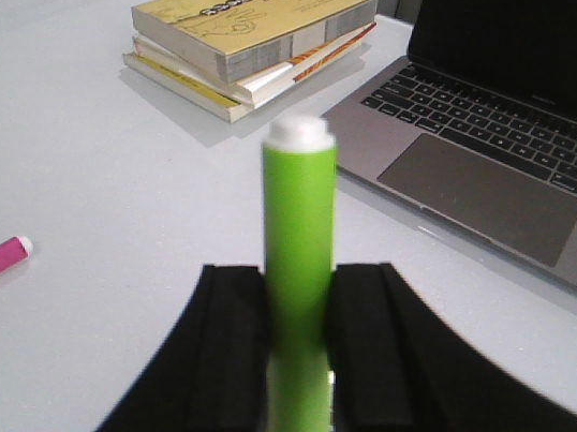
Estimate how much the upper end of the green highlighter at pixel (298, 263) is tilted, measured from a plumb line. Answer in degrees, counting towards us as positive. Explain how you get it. Ends: upper (298, 115); lower (298, 431)
Axis, lower to upper (right, down, forward): (-0.01, -0.90, -0.43)
Up: (0.02, -0.70, -0.71)
Result: -20
